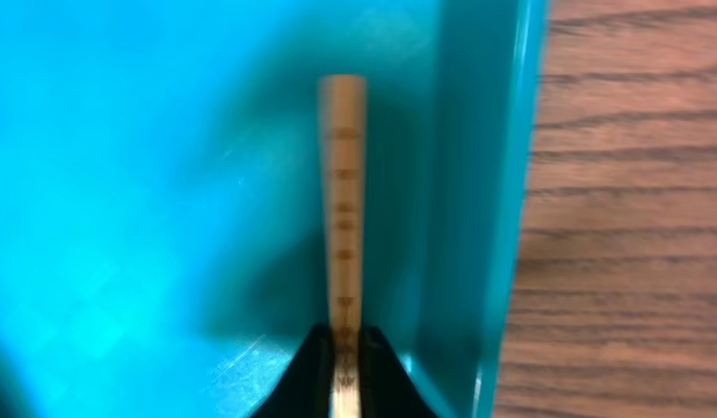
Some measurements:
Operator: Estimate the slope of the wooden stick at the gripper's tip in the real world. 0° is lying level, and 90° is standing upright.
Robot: 7°
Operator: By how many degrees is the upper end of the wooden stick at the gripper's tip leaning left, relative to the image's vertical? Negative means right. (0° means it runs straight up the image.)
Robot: 1
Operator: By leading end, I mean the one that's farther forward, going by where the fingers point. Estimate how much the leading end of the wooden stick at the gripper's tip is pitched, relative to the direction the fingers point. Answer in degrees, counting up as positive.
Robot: 69
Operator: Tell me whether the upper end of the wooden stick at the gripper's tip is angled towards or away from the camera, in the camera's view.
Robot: Towards the camera
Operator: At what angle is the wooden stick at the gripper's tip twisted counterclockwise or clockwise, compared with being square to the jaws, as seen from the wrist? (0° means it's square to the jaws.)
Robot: Counterclockwise by 2°
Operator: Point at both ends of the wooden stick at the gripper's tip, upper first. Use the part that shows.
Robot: (340, 75) and (348, 417)
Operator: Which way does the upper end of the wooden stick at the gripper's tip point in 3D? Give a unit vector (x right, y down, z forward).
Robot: [-0.02, -1.00, -0.10]
